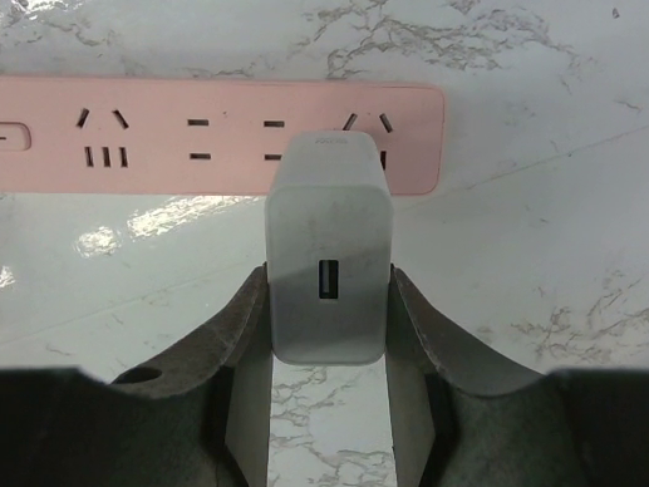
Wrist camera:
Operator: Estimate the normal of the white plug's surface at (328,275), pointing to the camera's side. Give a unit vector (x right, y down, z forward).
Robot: [-0.01, 0.44, -0.90]
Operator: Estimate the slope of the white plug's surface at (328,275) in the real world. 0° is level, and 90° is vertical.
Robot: 4 degrees.
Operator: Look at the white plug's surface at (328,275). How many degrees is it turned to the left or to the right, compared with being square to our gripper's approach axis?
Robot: 0 degrees.
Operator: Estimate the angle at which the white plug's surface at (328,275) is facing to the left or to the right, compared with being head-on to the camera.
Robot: 0 degrees.
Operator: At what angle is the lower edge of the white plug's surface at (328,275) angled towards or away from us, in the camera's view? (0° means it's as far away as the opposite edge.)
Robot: Away by 30 degrees.
